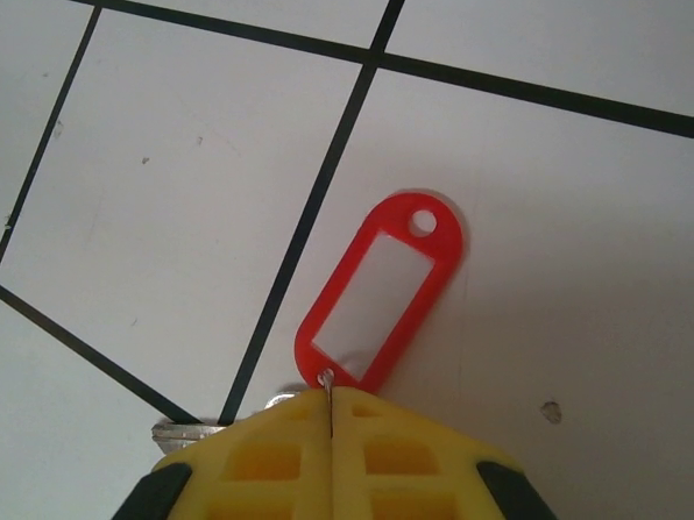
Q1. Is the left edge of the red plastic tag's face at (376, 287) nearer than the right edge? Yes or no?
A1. no

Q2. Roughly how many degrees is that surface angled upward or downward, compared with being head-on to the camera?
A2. up by 2 degrees

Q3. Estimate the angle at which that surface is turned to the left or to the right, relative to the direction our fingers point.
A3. left by 24 degrees

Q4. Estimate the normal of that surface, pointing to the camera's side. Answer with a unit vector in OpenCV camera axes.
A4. (-0.31, -0.10, -0.94)

